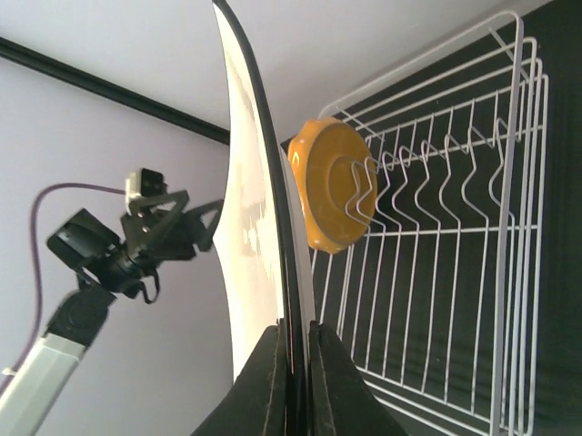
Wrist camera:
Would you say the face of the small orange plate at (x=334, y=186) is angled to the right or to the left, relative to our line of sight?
To the right.

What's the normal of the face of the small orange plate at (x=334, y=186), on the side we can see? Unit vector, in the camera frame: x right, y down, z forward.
x=0.67, y=0.01, z=-0.74

